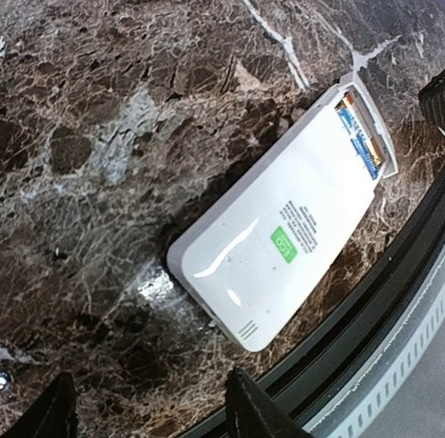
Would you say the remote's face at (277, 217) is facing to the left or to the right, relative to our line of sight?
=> right
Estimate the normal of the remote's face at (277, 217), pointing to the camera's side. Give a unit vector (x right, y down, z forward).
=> (0.49, -0.02, -0.87)
